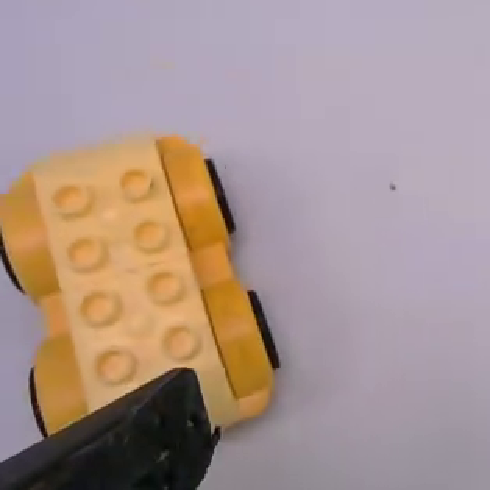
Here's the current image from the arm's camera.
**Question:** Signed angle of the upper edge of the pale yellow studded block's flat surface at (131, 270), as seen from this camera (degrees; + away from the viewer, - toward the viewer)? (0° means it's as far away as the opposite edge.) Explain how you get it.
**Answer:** Normal (right, down, forward): [-0.02, -0.27, -0.96]
Result: 14

